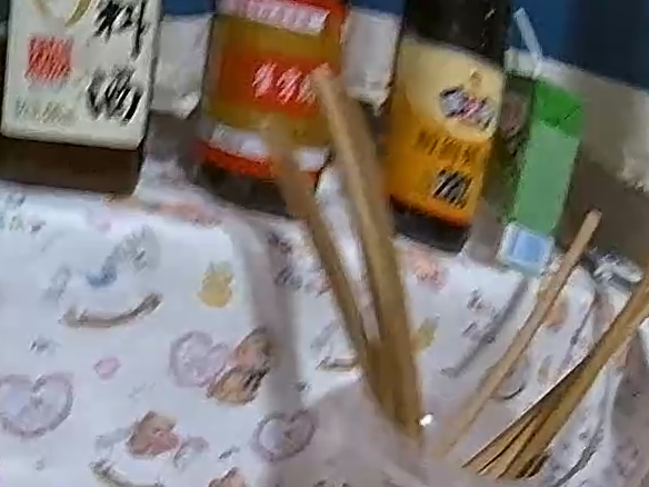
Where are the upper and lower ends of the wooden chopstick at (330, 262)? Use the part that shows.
(264, 122) and (383, 409)
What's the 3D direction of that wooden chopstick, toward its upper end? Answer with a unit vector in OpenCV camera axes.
(-0.40, -0.89, -0.22)
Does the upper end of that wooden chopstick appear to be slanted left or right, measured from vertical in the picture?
Left
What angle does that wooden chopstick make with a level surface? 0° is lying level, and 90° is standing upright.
51 deg
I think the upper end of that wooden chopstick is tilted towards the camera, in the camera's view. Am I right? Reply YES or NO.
YES
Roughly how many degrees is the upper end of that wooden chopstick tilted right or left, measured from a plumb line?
Left by 39 deg
